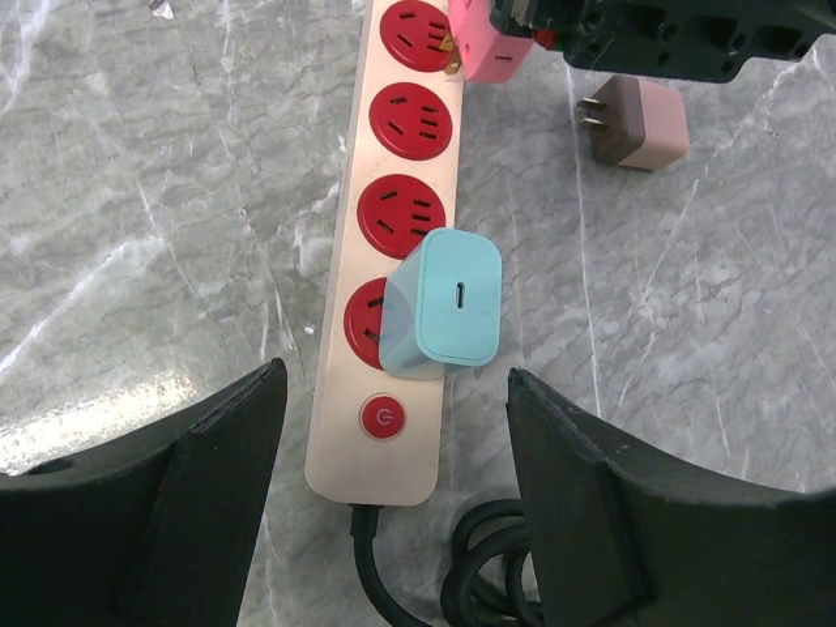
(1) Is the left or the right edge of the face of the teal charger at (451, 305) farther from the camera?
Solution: the right edge
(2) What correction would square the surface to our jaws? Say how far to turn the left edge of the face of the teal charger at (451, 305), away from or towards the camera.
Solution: turn it 15° away from the camera
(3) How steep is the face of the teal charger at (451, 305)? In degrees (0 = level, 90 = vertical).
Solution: 2°
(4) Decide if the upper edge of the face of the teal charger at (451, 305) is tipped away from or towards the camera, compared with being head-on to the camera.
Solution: away from the camera
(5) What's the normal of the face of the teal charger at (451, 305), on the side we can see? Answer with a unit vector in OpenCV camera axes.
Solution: [0.26, -0.22, -0.94]
